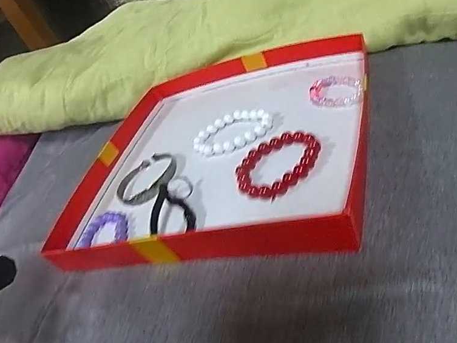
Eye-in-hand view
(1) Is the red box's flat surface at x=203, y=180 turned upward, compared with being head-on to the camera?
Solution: Yes
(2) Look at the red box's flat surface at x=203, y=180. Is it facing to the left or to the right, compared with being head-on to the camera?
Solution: To the left
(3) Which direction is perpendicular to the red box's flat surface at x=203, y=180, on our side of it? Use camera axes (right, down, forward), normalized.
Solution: [-0.42, -0.73, -0.53]
